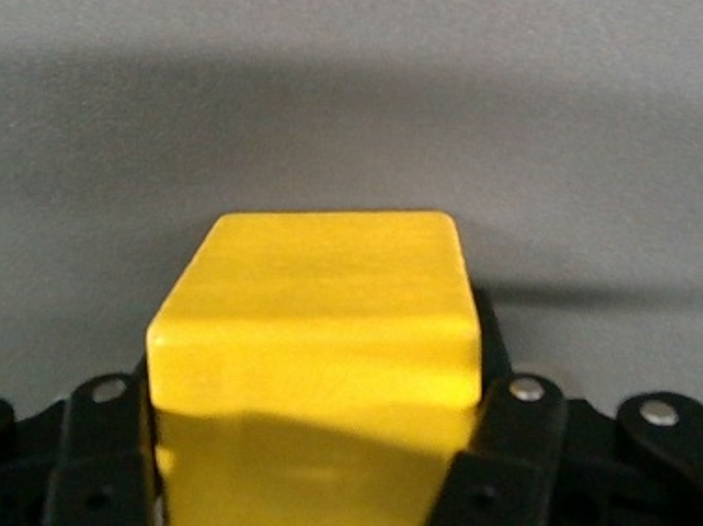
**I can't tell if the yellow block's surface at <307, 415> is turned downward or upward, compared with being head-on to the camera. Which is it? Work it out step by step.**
Normal (right, down, forward): (0.00, 0.39, -0.92)
Result: Down.

